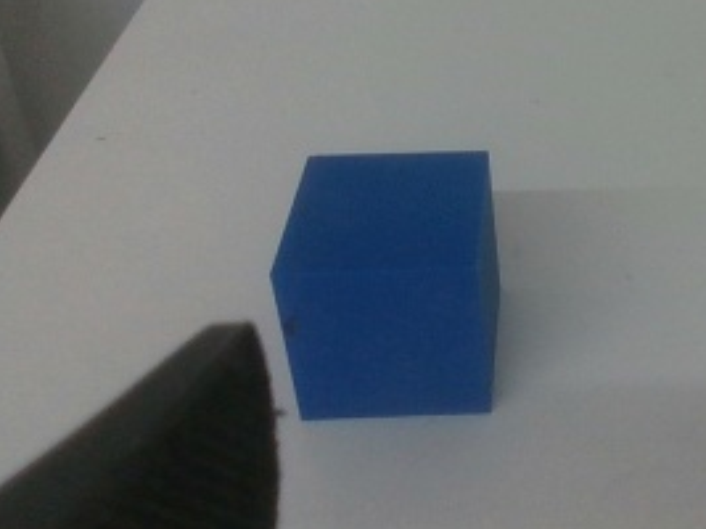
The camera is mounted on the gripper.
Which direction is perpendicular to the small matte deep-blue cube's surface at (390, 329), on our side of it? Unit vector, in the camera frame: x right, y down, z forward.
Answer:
(-0.16, 0.61, -0.77)
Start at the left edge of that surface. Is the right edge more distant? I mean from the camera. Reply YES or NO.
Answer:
NO
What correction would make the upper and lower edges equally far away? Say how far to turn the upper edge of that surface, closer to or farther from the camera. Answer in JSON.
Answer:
{"turn": "farther", "degrees": 41}
